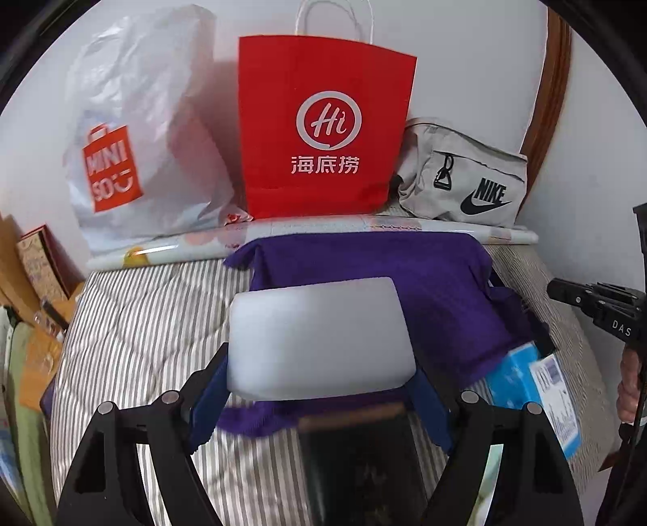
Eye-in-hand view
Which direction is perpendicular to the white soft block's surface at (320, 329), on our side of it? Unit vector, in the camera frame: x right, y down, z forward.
[-0.09, -0.61, -0.79]
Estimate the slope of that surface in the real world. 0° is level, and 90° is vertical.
12 degrees
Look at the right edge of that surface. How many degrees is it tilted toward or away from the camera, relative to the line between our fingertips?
Toward by 7 degrees
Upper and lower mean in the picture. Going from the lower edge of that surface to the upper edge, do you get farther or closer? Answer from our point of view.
Farther
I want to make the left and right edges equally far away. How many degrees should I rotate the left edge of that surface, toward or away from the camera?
Turn it toward the camera by 7 degrees
